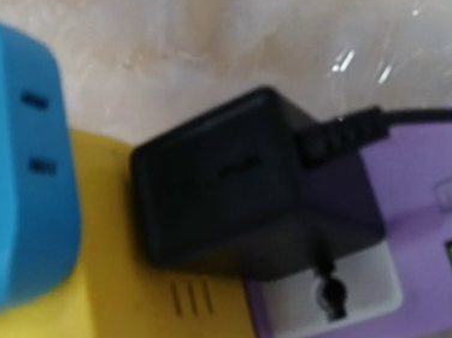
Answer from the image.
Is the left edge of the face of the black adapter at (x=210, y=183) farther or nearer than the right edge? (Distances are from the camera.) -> farther
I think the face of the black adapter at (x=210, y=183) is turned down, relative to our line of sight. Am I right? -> no
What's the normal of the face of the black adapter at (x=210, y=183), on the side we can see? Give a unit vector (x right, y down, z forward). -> [-0.49, -0.16, -0.86]
